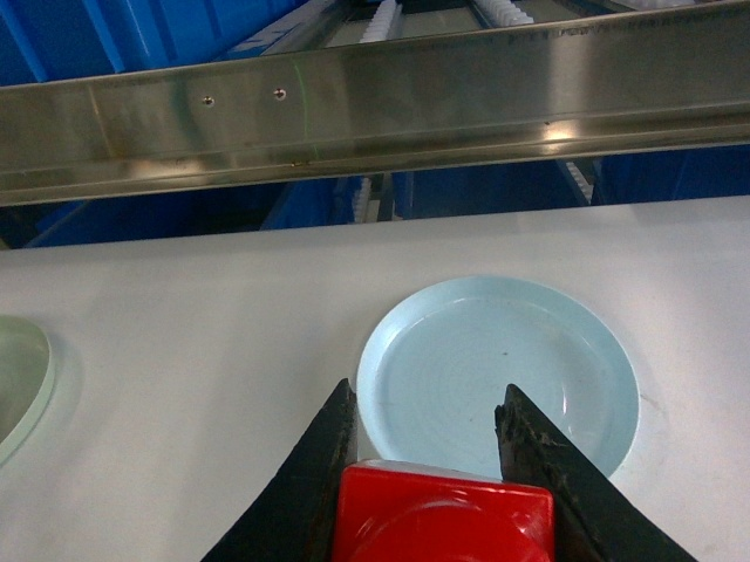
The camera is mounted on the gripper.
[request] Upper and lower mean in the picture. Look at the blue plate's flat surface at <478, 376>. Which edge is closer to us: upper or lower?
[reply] The lower edge
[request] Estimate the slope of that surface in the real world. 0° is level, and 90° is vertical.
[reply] 0°
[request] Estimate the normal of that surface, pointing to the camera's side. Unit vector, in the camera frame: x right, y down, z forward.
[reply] x=-0.13, y=-0.69, z=-0.71
